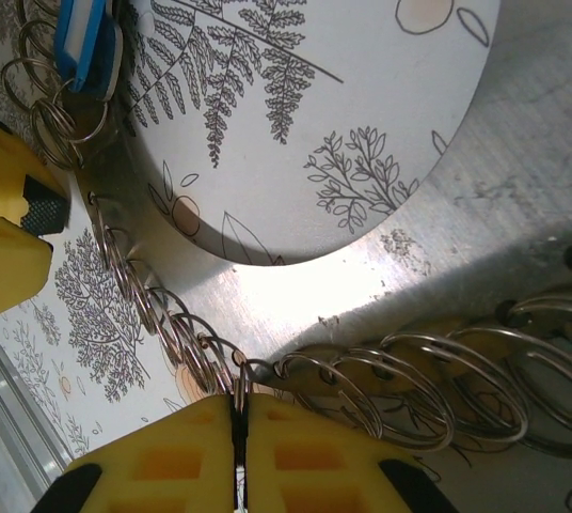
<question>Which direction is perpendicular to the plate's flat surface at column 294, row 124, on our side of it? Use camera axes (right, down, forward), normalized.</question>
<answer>(-0.56, 0.20, -0.81)</answer>
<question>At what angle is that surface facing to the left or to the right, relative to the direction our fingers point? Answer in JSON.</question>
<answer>{"direction": "left", "degrees": 42}</answer>
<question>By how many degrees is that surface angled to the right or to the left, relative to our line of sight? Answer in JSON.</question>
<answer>{"direction": "left", "degrees": 33}</answer>
